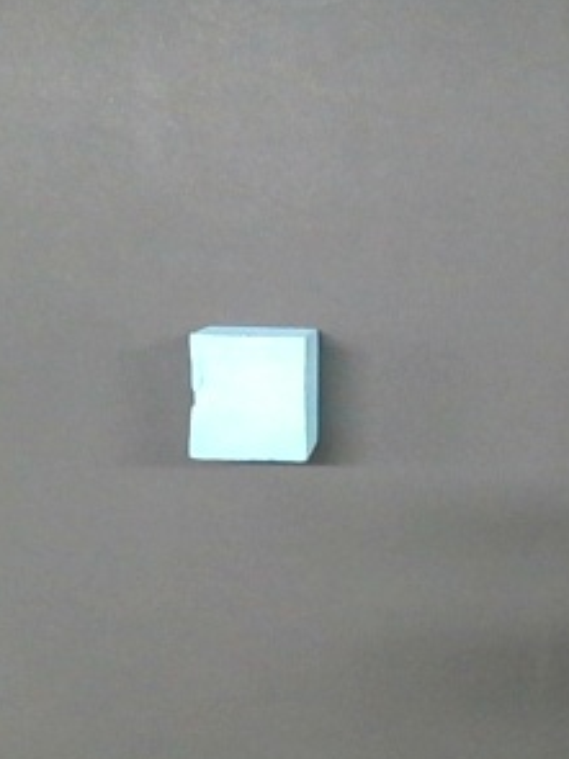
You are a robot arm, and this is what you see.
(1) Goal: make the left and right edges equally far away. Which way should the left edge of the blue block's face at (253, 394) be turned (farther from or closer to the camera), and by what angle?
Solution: turn it closer to the camera by 9 degrees
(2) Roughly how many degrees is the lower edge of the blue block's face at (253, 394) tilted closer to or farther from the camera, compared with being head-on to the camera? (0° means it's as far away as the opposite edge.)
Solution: farther by 7 degrees
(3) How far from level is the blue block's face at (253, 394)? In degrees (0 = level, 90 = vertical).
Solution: 0 degrees
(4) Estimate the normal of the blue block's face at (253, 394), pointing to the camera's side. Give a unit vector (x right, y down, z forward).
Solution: x=-0.13, y=0.10, z=-0.99
